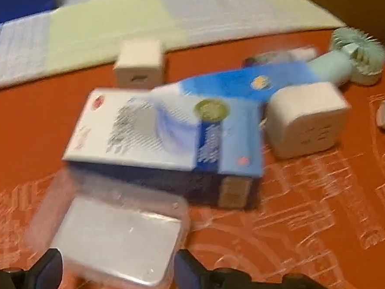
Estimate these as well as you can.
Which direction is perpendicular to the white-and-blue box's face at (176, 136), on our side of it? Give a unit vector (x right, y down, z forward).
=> (0.02, -0.65, -0.76)
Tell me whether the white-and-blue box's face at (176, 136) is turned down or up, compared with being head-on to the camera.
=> up
